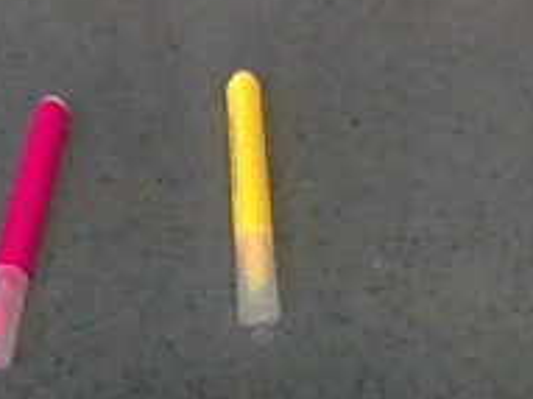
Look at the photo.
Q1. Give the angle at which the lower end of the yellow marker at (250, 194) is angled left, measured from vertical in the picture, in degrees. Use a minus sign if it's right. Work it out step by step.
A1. Ends: lower (260, 325); upper (242, 71)
Result: -4

